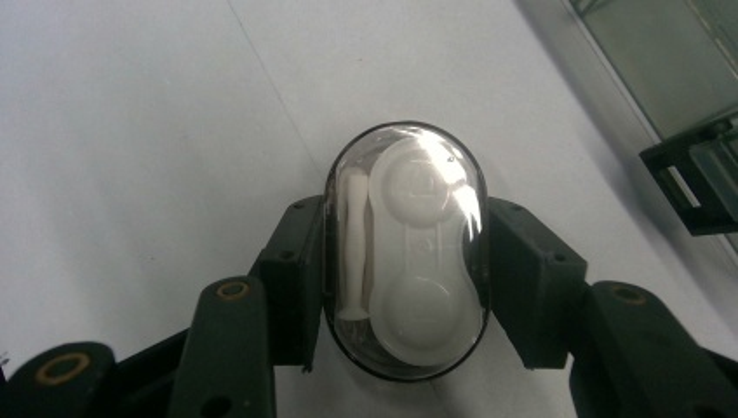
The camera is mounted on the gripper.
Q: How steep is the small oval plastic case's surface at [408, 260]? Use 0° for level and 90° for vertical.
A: 2 deg
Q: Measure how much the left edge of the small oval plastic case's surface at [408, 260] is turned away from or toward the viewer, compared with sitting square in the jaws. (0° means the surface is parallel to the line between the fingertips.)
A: 1 deg away
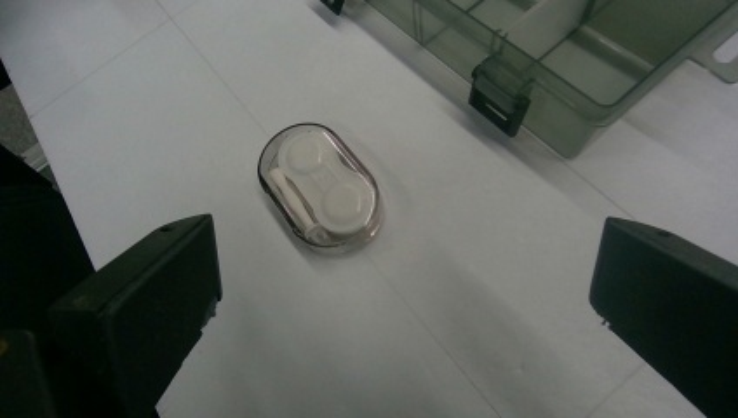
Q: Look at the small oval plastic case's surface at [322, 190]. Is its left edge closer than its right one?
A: no
